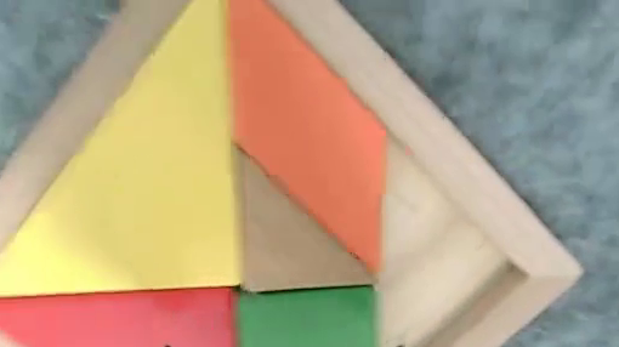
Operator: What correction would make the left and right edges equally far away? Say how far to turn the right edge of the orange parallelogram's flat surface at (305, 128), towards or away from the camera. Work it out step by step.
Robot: Normal (right, down, forward): (0.12, 0.18, -0.98)
Result: Turn it towards the camera by 6°.
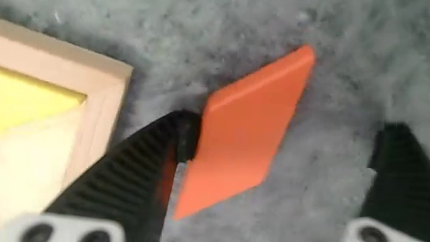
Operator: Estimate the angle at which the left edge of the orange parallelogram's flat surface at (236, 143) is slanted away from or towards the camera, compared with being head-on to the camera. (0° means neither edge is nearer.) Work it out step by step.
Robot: Normal (right, down, forward): (0.00, 0.63, -0.78)
Result: Towards by 4°.
